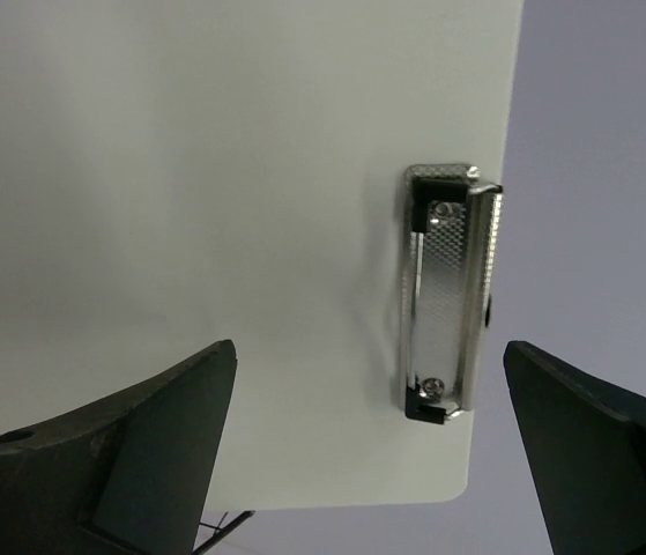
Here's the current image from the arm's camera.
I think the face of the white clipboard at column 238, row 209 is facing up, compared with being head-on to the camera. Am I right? No
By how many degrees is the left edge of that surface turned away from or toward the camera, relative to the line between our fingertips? Toward by 3 deg
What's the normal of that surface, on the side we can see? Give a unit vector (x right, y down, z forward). (-0.03, 0.51, -0.86)
